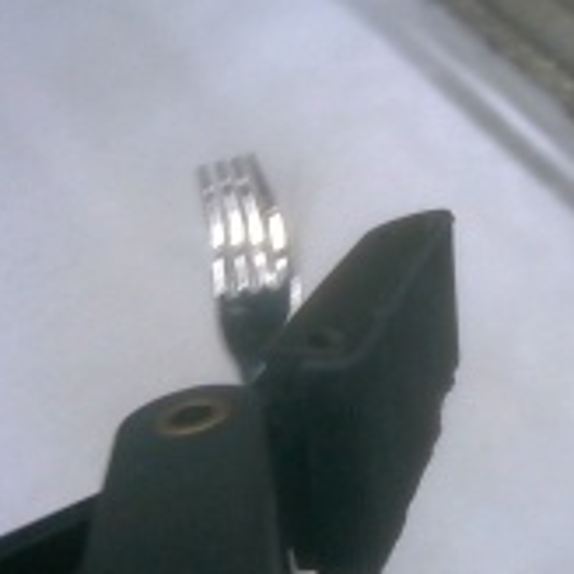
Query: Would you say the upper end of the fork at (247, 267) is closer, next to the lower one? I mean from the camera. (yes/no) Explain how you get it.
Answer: Ends: upper (234, 156); lower (260, 378)
Axis, lower to upper (right, down, forward): (-0.13, -0.90, 0.42)
Result: no
